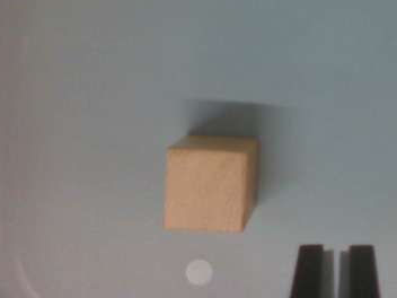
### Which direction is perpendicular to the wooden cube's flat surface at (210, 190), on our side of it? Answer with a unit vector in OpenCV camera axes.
(-0.23, 0.19, -0.95)

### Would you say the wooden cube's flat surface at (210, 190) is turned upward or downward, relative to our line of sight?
Down

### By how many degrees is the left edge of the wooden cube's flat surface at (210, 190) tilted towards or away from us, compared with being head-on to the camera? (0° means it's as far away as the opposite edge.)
Away by 13°

